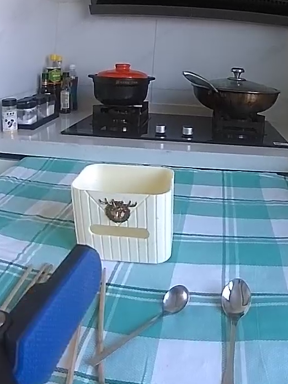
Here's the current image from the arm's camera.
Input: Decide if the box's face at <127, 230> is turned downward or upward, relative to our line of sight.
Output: Down.
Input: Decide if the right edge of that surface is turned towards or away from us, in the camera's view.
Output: Towards.
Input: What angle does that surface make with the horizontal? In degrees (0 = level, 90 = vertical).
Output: 89°.
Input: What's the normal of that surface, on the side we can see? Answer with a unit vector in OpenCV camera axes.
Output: [-0.14, 0.41, -0.90]
